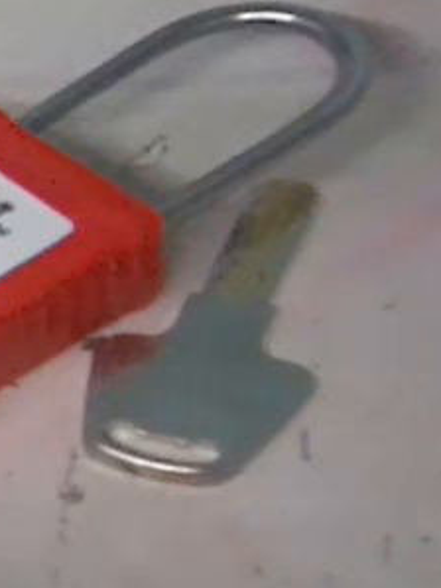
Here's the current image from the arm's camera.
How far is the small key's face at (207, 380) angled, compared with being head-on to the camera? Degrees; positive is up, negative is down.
33

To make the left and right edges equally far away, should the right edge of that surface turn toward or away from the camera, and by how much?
Turn it 2° toward the camera.

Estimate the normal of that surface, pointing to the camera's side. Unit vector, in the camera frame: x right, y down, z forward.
[0.02, -0.58, -0.81]

